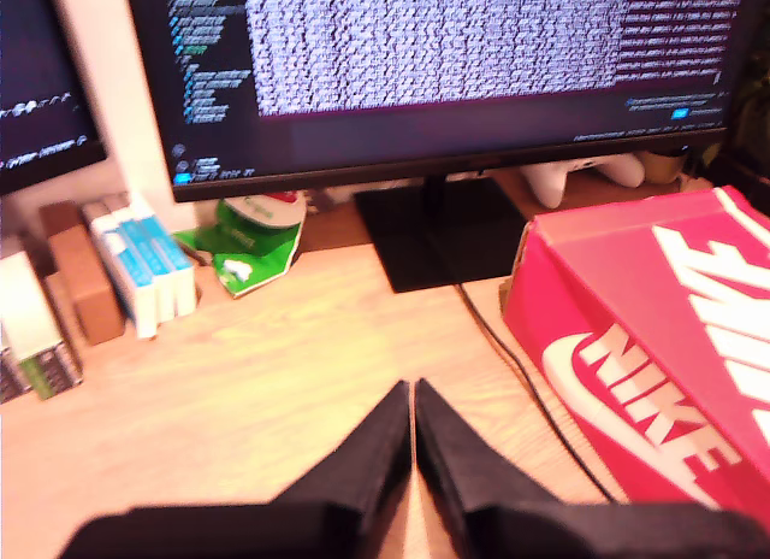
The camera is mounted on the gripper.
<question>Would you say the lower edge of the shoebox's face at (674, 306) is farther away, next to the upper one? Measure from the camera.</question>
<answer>No.</answer>
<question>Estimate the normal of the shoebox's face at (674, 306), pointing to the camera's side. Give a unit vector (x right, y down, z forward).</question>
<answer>[0.03, -0.76, -0.64]</answer>
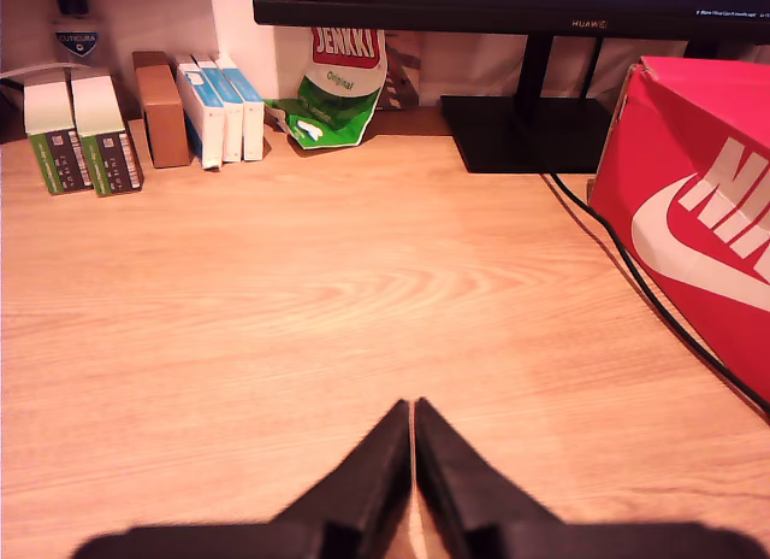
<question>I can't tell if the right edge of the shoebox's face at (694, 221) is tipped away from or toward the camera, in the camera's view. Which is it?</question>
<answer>Toward.</answer>
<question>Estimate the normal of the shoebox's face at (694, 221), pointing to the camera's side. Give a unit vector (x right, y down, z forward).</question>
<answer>[-0.98, -0.01, -0.19]</answer>
